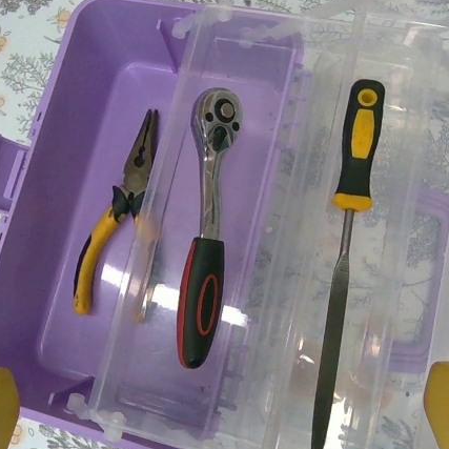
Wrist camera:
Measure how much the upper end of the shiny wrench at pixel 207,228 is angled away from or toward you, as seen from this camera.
away by 13°
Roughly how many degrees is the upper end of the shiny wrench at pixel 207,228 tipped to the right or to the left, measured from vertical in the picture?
right by 4°
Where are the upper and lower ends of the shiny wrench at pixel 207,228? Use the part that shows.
218,88 and 196,369
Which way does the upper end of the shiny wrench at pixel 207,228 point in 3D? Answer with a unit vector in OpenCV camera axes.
(0.07, -0.97, 0.21)
